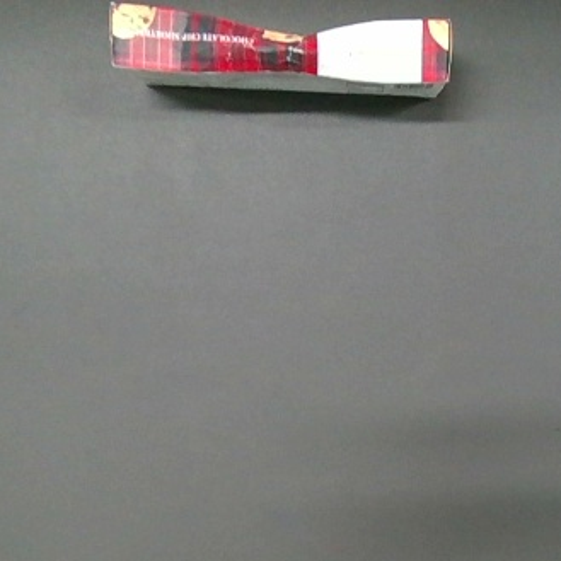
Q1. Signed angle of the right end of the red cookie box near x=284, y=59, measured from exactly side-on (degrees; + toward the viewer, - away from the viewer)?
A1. 5

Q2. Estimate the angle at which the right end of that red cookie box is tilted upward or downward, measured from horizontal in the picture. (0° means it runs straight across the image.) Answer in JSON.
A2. {"direction": "down", "degrees": 3}

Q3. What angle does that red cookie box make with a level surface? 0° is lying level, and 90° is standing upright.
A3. 0°

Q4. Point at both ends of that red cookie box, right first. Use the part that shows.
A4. x=450, y=68 and x=110, y=51

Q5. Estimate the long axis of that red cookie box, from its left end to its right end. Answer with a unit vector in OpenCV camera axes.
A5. (1.00, 0.03, -0.09)

